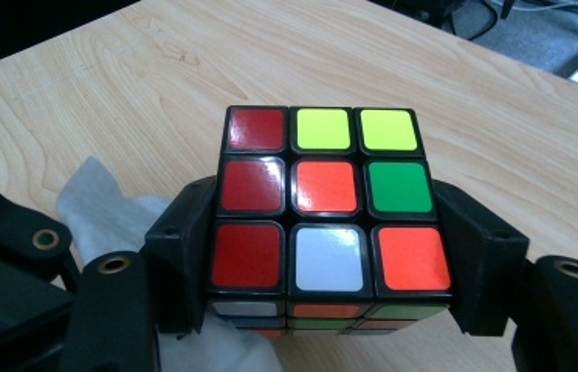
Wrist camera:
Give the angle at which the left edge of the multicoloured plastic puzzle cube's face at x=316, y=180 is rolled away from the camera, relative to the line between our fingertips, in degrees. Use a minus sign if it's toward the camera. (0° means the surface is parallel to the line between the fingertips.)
0
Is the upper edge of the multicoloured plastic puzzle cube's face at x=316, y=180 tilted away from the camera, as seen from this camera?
Yep
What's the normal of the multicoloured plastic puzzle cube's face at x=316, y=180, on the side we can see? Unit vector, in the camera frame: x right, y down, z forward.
x=0.02, y=-0.52, z=-0.85
